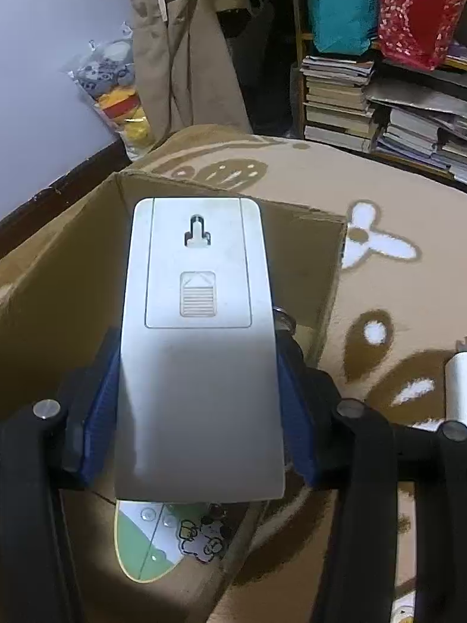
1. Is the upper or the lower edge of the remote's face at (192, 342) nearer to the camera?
Lower
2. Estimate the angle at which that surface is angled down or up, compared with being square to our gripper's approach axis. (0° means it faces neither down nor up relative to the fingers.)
45° up
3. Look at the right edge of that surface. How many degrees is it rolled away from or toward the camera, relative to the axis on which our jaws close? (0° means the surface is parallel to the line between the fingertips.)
3° toward
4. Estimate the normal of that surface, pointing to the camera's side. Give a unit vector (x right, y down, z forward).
[0.05, -0.34, -0.94]
